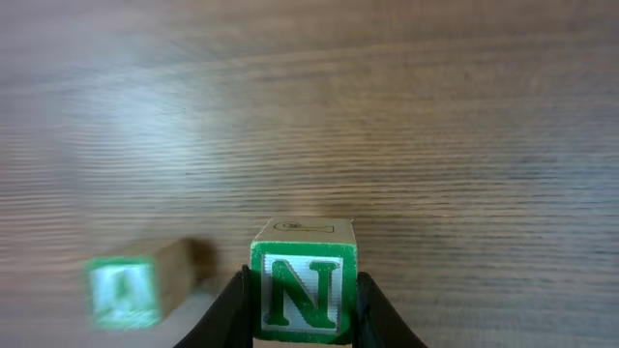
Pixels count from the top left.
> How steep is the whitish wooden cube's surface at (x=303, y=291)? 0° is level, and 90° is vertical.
3 deg
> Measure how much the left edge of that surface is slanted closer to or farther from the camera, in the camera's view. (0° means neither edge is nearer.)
farther by 6 deg
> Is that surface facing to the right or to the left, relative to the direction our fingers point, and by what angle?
left by 5 deg
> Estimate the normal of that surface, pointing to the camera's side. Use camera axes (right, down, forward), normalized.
[-0.08, 0.03, -1.00]
